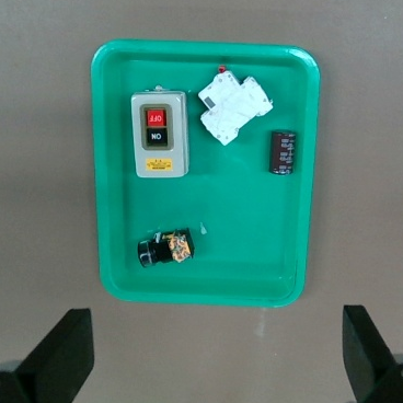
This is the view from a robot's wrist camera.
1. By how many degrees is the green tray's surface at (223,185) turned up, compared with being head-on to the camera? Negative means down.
-18
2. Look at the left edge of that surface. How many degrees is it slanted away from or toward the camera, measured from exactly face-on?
away by 4°
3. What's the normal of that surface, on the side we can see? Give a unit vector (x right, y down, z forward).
(-0.11, 0.34, -0.93)
